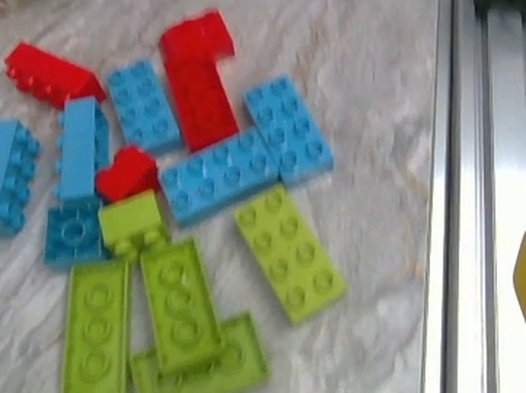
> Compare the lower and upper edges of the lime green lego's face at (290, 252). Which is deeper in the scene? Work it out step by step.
Normal (right, down, forward): (-0.09, -0.37, -0.92)
Result: upper
